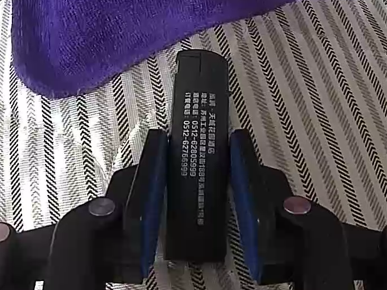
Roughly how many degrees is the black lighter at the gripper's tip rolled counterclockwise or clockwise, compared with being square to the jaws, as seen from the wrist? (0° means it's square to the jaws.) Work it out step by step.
Ends: upper (203, 49); lower (195, 263)
Axis, lower to upper (right, down, forward): x=0.04, y=-0.97, z=0.23
Fingers: x=0.00, y=-0.51, z=0.86
Result: 3° CW.
